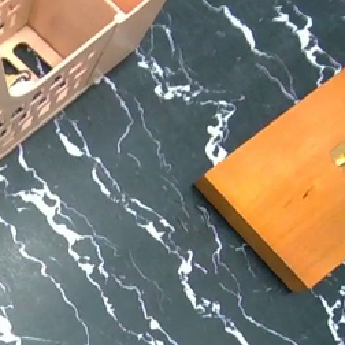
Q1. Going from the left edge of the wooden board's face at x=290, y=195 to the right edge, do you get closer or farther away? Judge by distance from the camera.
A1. farther away

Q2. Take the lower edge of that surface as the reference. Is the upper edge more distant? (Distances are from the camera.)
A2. yes

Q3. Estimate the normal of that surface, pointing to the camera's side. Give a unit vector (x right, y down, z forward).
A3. x=0.40, y=-0.38, z=-0.83

